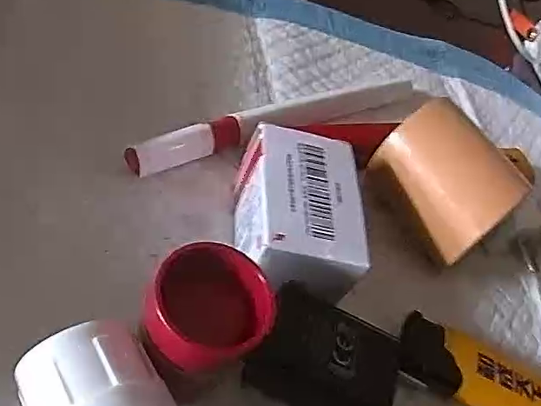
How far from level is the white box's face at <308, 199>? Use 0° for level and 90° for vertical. 3°
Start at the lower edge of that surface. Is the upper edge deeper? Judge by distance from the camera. Yes
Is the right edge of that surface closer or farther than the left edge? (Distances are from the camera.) Farther
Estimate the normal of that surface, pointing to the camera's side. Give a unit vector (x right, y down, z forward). x=0.32, y=-0.58, z=-0.75
